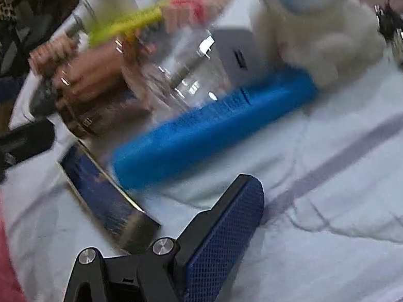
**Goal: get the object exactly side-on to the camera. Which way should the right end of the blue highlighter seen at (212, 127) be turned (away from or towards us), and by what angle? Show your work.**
Ends: right (311, 76); left (118, 181)
Axis, left to right (right, down, forward): x=0.87, y=-0.47, z=-0.16
Result: turn it away from us by 6°

